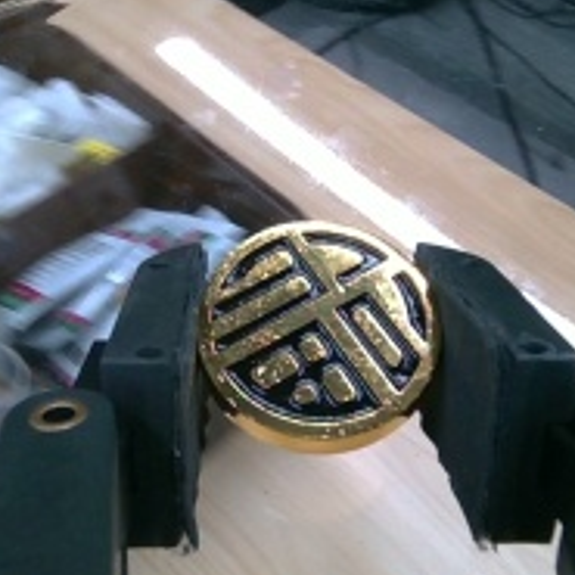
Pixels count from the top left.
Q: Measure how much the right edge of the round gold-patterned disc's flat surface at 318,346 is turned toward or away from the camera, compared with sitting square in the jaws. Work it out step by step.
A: Normal (right, down, forward): [-0.05, -0.45, -0.89]
Line between the fingertips: [1.00, 0.00, 0.06]
Result: toward the camera by 6°
